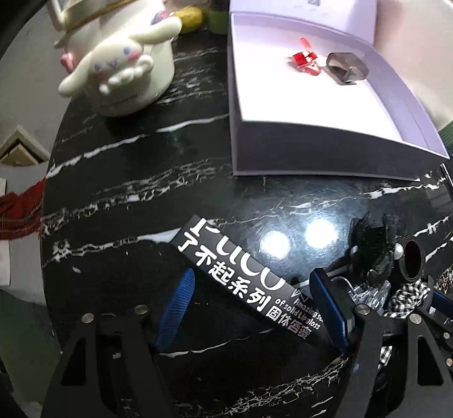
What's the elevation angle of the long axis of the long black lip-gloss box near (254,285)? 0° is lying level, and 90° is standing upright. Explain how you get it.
Ends: left (183,225); right (329,338)
Axis, right to left (right, down, forward): [-0.76, -0.63, 0.17]
Up: [-0.02, -0.30, -0.95]
Result: 2 degrees.
